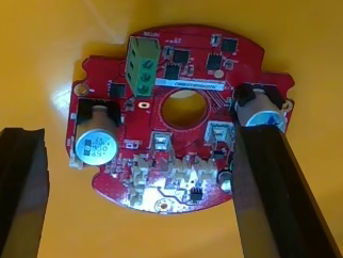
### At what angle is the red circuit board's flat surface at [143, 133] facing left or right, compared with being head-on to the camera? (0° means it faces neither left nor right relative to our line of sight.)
right by 5°

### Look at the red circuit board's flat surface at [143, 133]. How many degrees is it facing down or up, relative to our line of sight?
down by 39°

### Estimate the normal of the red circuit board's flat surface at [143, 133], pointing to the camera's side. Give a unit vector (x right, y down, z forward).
[0.13, 0.61, -0.78]

